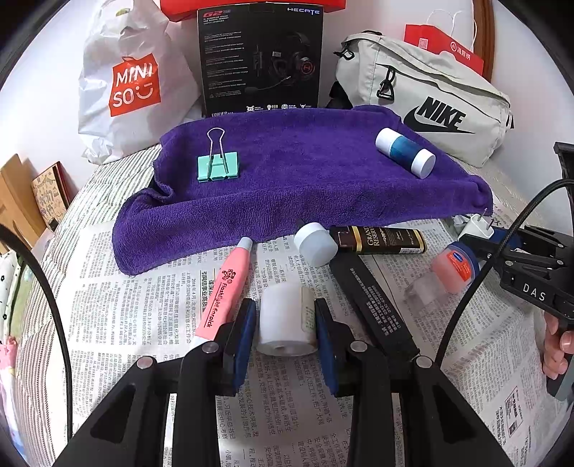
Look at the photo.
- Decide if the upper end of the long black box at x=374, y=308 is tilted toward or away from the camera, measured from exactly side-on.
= Away.
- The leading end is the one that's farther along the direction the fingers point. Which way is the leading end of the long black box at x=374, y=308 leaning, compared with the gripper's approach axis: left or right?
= Left.
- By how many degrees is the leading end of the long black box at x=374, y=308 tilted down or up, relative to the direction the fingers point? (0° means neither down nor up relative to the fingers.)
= 32° up.
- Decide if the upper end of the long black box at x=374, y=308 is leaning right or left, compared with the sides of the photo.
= Left.
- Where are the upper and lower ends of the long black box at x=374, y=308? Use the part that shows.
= x=338, y=254 and x=408, y=362
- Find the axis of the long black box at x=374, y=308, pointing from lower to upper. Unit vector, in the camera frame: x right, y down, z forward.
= [-0.37, -0.65, 0.67]
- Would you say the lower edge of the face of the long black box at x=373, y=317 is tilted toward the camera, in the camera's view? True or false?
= True.
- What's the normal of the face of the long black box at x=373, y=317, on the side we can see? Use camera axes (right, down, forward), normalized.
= [-0.09, -0.68, -0.72]
